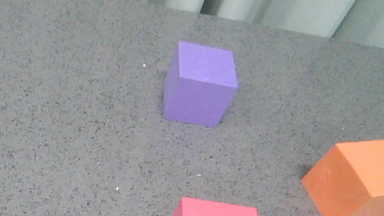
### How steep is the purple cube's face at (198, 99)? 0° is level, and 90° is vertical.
89 deg.

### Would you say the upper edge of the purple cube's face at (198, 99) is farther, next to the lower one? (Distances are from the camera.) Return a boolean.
False

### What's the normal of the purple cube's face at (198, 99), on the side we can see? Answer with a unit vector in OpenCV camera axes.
[0.05, 0.69, -0.72]

